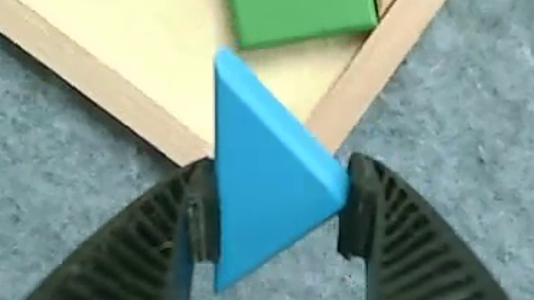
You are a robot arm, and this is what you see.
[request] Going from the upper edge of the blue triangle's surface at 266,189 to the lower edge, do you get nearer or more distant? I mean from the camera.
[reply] more distant
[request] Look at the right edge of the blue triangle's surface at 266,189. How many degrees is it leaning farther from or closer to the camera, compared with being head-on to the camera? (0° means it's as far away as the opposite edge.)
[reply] 4° closer to the camera
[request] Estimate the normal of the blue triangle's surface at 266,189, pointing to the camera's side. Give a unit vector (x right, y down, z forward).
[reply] [-0.06, 0.38, -0.92]
